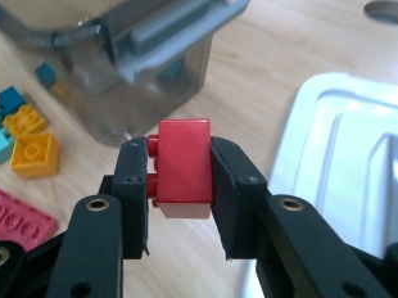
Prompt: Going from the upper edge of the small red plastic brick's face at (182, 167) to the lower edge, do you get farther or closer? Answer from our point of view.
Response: closer

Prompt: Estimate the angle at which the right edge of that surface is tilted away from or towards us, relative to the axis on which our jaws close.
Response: towards us by 4°

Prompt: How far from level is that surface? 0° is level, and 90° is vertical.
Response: 12°

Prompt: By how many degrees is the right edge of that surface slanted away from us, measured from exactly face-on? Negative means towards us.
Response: 2

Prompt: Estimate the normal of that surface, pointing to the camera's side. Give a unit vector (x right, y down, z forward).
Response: x=0.09, y=-0.35, z=-0.93

